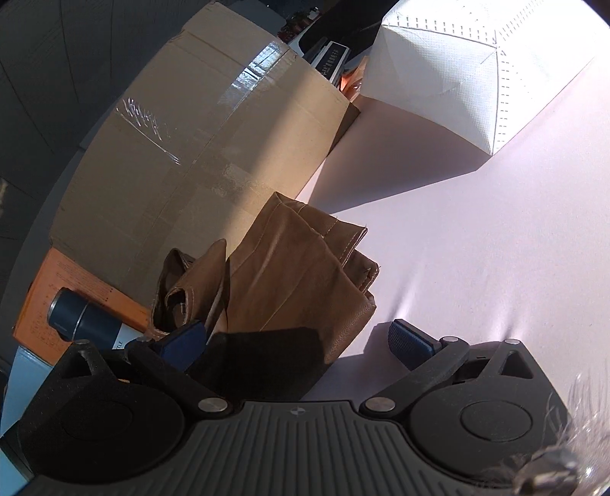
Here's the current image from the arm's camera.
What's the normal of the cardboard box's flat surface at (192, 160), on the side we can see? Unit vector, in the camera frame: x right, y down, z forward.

(0.35, 0.26, -0.90)

